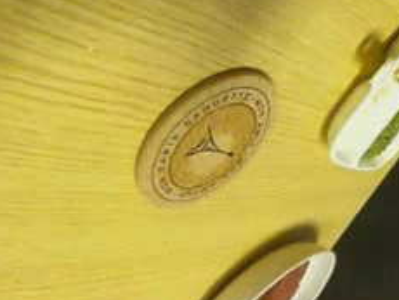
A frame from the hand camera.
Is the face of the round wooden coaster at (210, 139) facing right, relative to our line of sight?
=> yes
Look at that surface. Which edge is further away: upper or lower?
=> lower
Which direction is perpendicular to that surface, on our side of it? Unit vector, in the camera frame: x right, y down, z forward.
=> [0.65, 0.53, -0.54]
